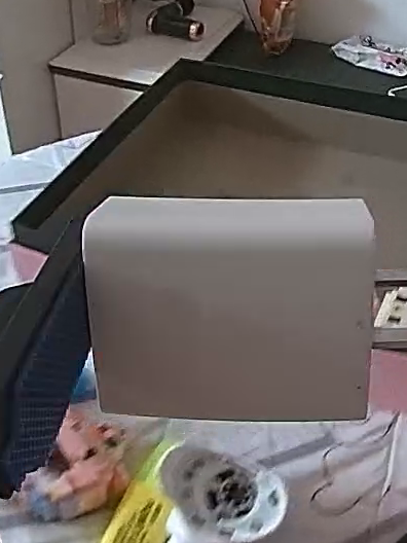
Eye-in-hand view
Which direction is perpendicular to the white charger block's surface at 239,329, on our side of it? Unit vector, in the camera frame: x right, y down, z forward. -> x=-0.11, y=0.27, z=-0.96
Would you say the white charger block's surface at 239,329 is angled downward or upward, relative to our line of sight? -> Down
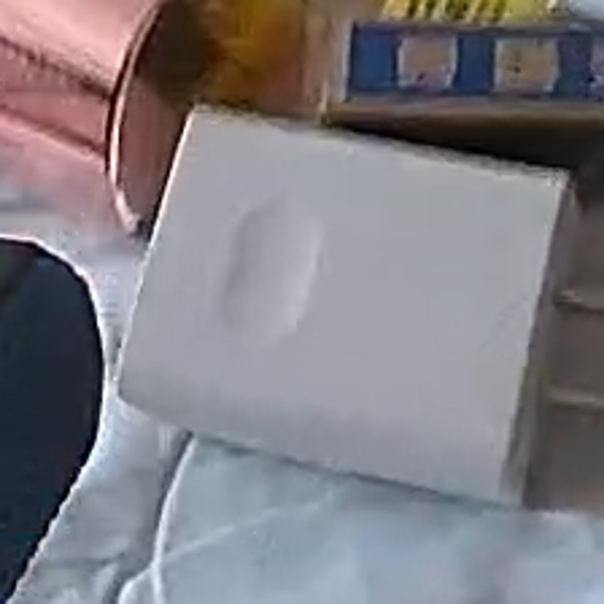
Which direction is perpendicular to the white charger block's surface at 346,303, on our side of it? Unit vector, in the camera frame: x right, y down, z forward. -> x=-0.23, y=-0.32, z=-0.92
